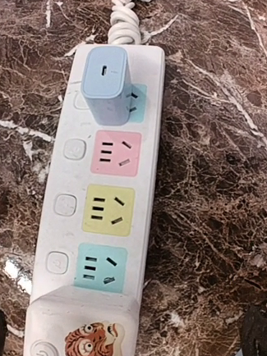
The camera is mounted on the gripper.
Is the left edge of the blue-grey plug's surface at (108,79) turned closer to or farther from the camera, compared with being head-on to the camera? Farther.
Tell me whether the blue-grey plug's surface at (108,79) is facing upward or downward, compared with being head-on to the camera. Up.
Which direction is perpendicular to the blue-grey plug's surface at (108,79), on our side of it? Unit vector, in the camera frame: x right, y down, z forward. (-0.07, -0.24, -0.97)
